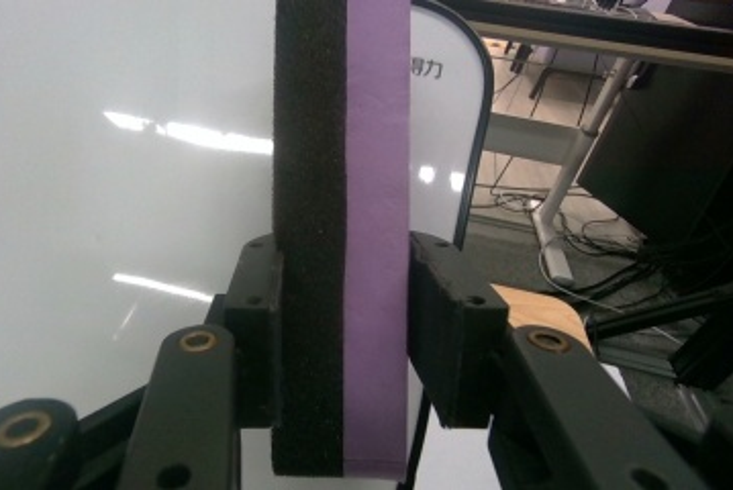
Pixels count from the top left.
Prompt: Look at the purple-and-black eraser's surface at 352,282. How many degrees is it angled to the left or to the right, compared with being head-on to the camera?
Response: 4 deg to the right

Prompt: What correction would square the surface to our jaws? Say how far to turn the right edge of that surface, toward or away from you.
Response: turn it 3 deg away from me

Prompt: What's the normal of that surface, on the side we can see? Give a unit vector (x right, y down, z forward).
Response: (0.10, 0.06, -0.99)

